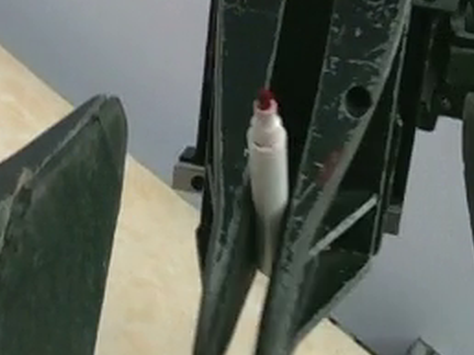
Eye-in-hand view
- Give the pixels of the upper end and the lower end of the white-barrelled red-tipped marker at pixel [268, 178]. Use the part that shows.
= [266, 90] and [270, 269]
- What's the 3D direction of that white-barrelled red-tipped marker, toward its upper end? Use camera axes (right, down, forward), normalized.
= x=-0.04, y=-0.87, z=-0.50
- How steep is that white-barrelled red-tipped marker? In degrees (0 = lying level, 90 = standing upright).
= 55°.
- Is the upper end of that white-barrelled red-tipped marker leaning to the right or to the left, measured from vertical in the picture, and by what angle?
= 1° to the left.
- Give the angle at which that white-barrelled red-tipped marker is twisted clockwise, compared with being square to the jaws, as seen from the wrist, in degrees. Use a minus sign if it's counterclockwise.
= -1
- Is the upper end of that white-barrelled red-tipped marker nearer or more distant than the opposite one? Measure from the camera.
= Nearer.
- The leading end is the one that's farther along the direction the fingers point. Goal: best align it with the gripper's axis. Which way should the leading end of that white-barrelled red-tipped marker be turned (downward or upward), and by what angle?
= Turn it 58° downward.
